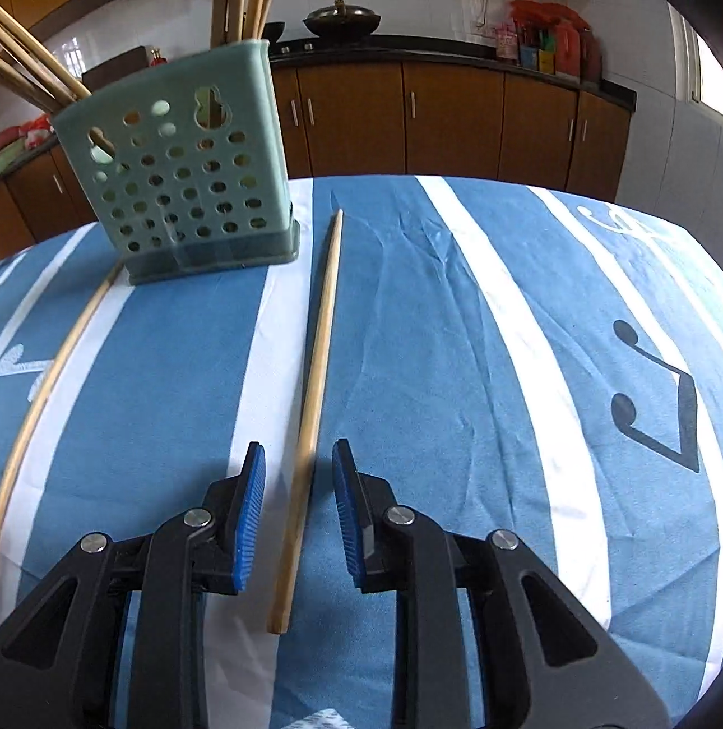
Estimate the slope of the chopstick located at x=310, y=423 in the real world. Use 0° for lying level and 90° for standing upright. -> 1 degree
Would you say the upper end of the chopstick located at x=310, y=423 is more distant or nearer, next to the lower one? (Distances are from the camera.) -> more distant
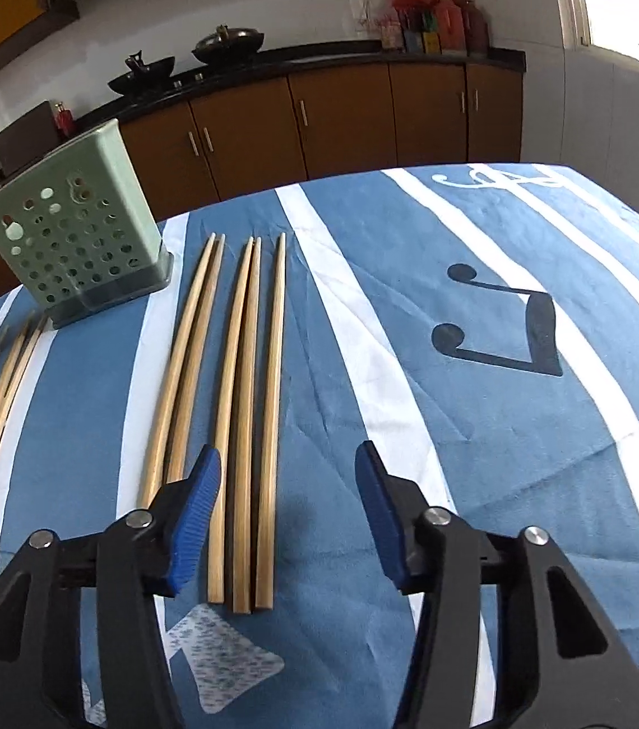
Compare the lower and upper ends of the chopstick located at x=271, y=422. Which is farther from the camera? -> the upper end
